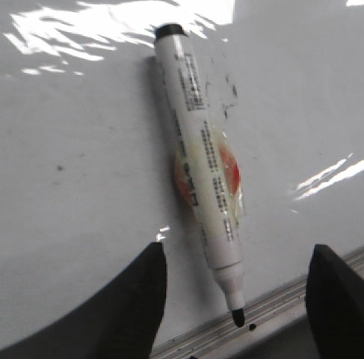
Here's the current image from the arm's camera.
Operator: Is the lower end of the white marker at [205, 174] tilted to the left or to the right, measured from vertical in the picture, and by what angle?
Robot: to the right by 14°
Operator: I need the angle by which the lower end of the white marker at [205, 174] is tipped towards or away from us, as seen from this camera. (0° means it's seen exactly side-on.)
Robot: away from us by 1°
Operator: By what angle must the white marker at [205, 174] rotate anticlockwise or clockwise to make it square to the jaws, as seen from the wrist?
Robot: turn it clockwise by 17°
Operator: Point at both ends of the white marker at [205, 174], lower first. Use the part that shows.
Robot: [242, 326] and [168, 24]
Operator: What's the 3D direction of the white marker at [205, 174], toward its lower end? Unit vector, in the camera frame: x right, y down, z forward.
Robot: (0.24, 0.97, 0.02)
